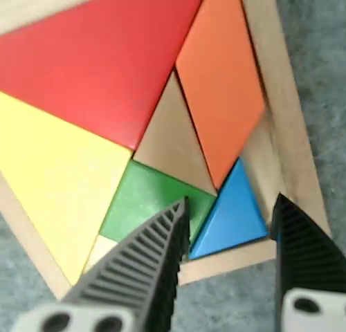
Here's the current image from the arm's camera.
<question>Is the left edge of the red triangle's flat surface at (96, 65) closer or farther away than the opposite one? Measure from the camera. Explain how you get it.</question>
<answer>Normal (right, down, forward): [-0.14, 0.35, -0.93]
Result: farther away</answer>
